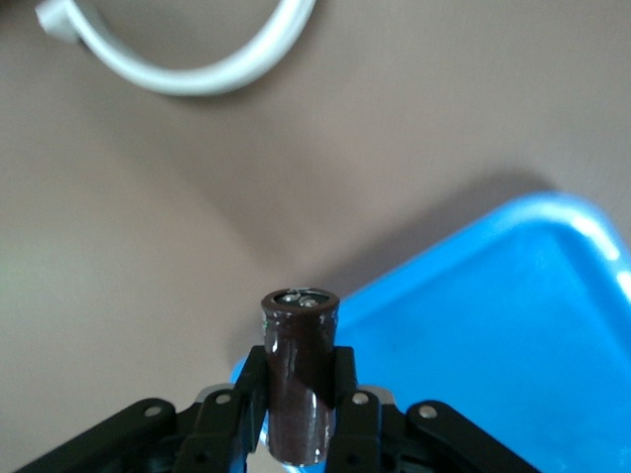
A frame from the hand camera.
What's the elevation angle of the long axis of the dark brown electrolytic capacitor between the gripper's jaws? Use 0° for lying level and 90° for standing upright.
9 degrees.

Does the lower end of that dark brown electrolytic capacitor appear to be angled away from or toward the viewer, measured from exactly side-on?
Away from the viewer.

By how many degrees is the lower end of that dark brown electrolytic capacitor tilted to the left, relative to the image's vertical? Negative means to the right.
-1

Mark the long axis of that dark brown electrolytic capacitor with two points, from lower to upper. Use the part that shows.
<301, 465> and <297, 289>

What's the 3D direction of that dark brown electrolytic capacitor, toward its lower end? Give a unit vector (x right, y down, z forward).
[0.01, 0.99, 0.15]

